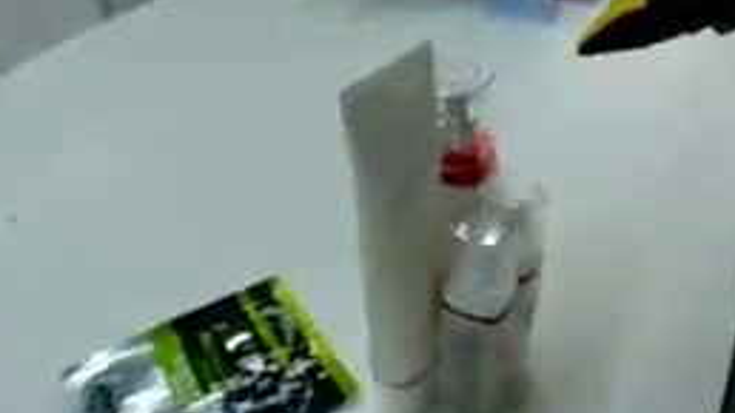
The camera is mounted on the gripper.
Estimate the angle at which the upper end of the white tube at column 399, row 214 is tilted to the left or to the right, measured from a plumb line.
Right by 1°
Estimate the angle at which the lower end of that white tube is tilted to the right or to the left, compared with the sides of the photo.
Right by 2°
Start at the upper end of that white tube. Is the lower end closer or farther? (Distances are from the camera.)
Farther
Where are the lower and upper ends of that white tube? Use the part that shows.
column 402, row 386 and column 392, row 44
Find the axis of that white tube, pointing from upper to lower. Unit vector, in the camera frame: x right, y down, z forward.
[0.05, 0.86, 0.51]
